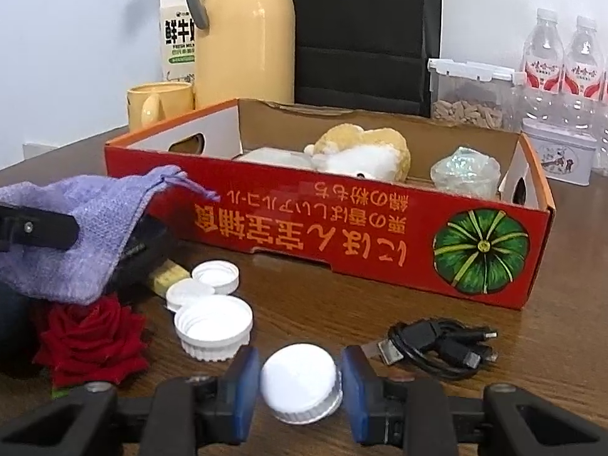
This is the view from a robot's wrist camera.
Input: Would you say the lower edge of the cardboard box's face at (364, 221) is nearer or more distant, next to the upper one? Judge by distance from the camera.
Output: More distant.
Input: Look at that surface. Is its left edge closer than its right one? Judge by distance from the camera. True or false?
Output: False.
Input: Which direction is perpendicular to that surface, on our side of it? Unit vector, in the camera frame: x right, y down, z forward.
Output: (-0.36, 0.43, -0.83)
